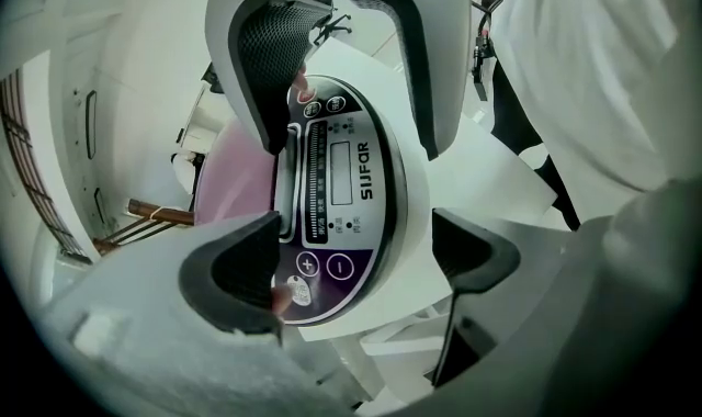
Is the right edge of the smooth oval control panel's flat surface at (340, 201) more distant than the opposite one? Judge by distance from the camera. No
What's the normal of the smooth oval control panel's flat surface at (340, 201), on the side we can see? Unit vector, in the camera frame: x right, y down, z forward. [-0.25, 0.02, -0.97]
